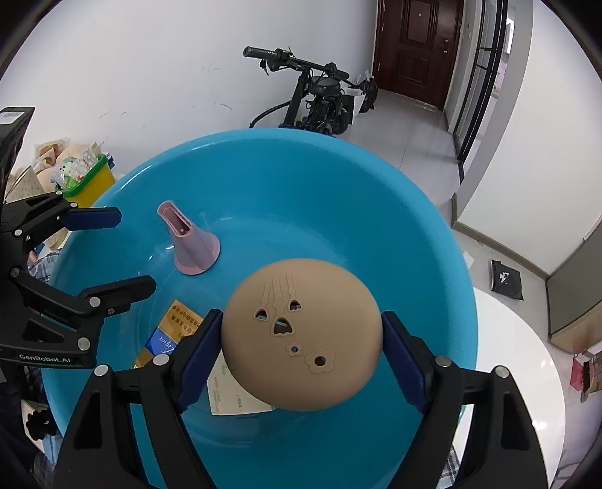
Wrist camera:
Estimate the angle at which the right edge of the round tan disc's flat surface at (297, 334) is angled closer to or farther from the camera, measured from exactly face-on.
3 deg closer to the camera.
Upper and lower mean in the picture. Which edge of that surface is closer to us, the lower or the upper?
The lower edge.
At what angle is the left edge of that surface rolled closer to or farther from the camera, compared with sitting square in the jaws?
2 deg farther from the camera.
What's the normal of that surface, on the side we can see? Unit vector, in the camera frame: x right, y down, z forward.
(-0.03, -0.60, -0.80)
